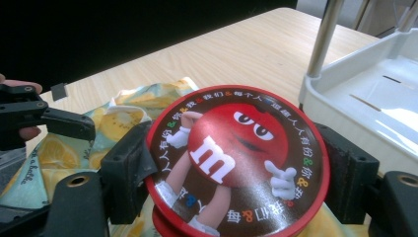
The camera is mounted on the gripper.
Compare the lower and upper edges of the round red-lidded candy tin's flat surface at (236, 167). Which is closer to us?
lower
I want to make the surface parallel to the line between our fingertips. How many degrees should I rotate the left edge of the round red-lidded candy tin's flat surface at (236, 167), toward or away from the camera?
0 degrees
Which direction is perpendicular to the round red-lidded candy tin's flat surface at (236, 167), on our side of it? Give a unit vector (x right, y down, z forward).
(0.01, -0.61, -0.79)
